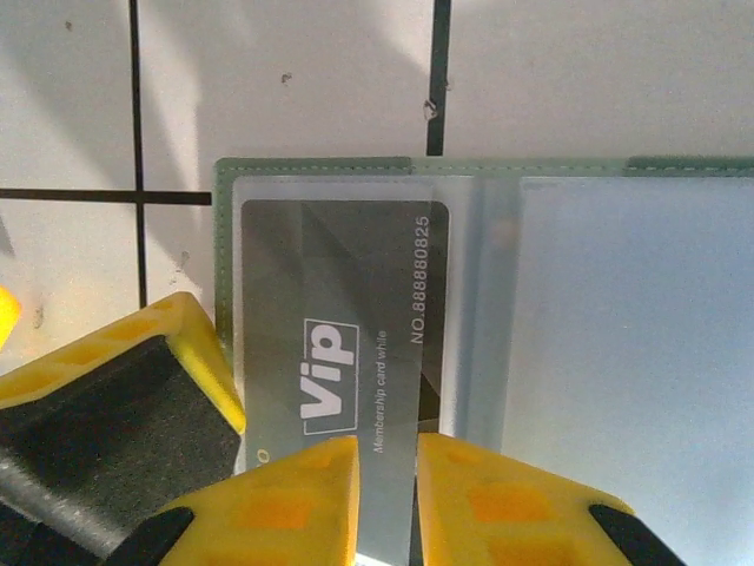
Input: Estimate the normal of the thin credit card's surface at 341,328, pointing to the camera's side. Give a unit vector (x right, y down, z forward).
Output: x=-0.42, y=0.11, z=-0.90
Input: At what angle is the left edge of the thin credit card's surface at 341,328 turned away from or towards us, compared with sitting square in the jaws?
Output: 24° away from us.
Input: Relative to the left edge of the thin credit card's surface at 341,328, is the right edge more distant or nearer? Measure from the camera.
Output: Nearer.
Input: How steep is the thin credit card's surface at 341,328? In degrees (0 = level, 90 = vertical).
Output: 2°.
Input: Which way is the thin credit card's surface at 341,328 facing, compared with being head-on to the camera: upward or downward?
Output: Downward.
